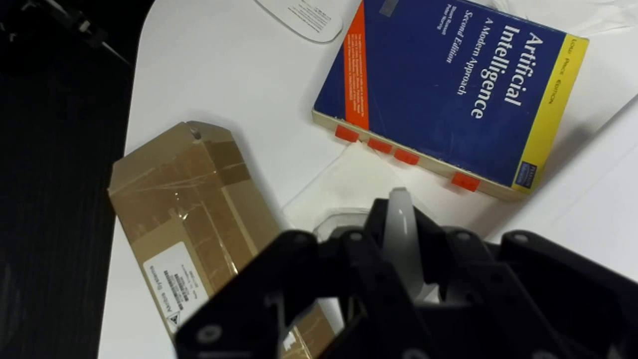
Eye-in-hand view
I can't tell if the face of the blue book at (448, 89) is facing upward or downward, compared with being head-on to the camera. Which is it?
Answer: Up
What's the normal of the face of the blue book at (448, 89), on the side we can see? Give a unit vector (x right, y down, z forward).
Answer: [-0.08, -0.15, -0.99]
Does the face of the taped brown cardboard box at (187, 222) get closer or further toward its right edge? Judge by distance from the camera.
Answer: Closer
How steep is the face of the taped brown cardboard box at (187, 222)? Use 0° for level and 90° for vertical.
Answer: 8 degrees
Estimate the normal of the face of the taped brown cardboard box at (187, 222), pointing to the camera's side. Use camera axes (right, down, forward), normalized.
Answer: [-0.18, -0.09, -0.98]
